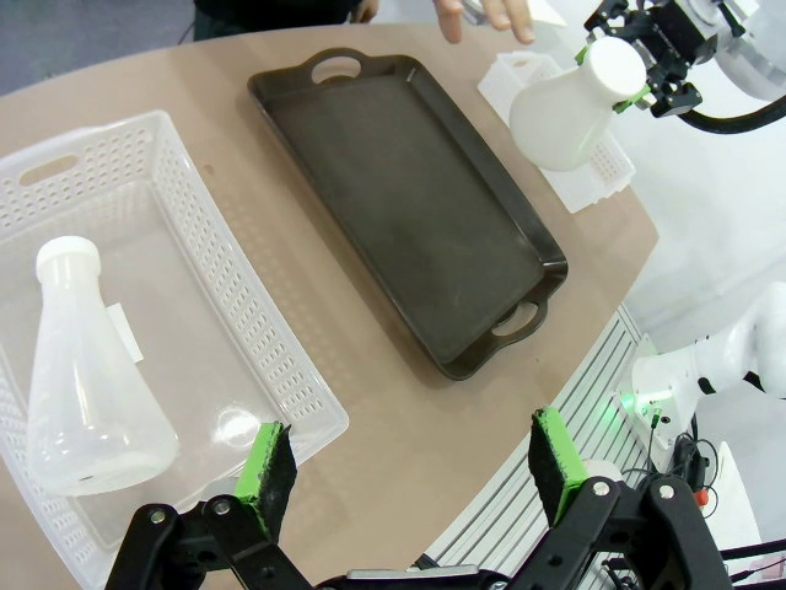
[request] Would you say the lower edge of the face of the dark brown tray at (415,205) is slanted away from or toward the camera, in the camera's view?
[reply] toward the camera
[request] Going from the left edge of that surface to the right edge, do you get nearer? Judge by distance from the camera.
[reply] nope
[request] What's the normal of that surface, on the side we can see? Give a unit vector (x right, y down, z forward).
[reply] [0.49, -0.35, -0.80]
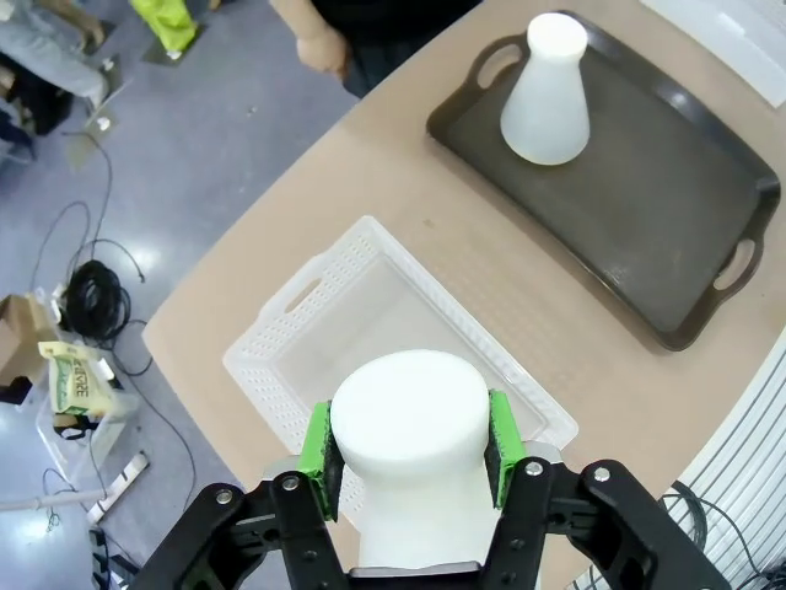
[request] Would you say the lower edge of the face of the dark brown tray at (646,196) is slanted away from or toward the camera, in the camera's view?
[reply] toward the camera
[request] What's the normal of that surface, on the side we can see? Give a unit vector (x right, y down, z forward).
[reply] [-0.19, -0.18, -0.96]
